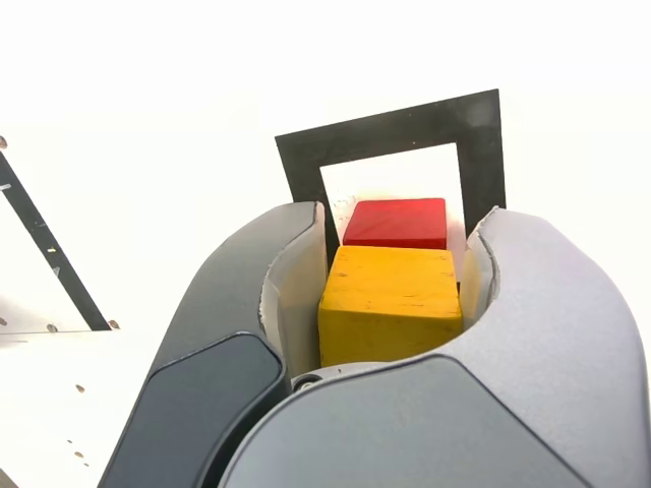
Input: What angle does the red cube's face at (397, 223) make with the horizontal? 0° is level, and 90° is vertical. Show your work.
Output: Normal (right, down, forward): x=-0.14, y=-0.85, z=-0.50
Up: x=-0.25, y=0.47, z=-0.85
Result: 87 deg.
